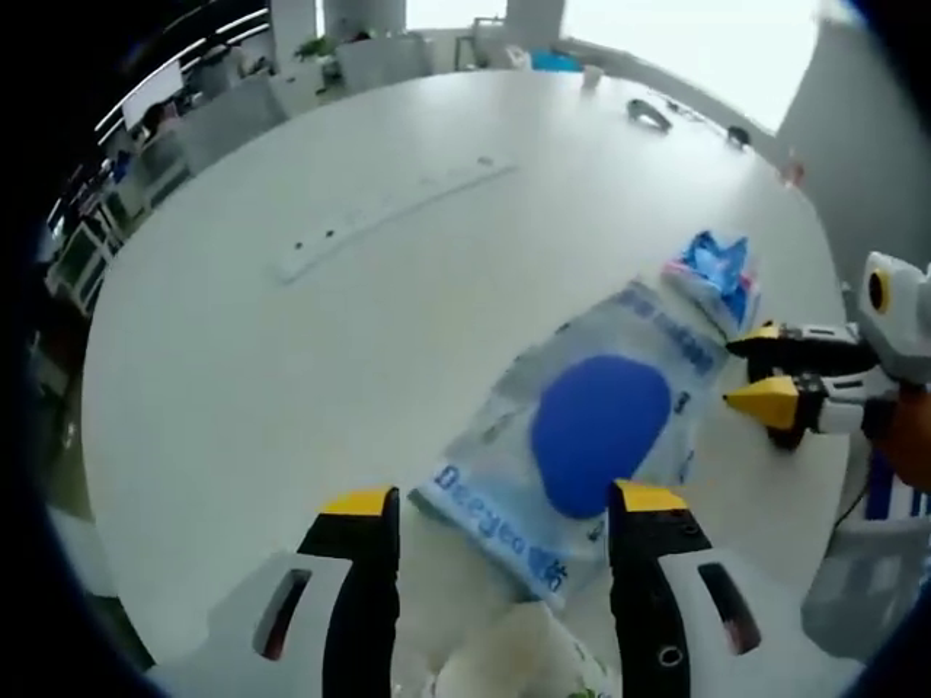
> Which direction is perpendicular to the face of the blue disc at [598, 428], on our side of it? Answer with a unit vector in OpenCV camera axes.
(0.03, -0.45, -0.89)
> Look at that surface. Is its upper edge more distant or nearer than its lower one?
more distant
